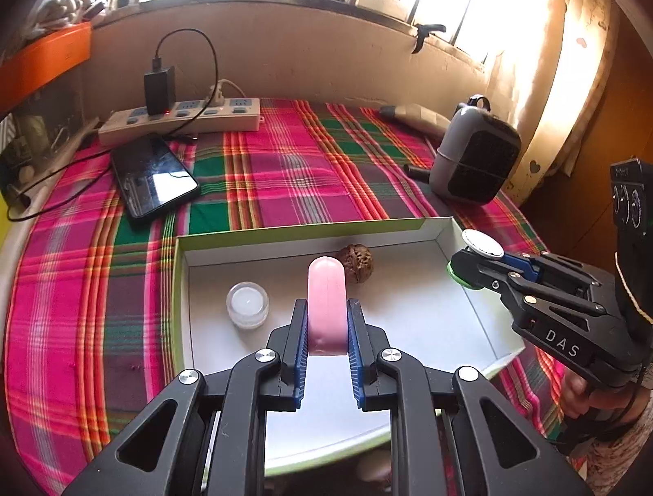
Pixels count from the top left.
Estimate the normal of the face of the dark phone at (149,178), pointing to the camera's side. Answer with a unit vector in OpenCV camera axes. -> (0.23, -0.60, -0.77)
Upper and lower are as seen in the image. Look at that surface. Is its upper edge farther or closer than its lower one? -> farther
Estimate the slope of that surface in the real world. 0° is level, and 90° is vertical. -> 1°
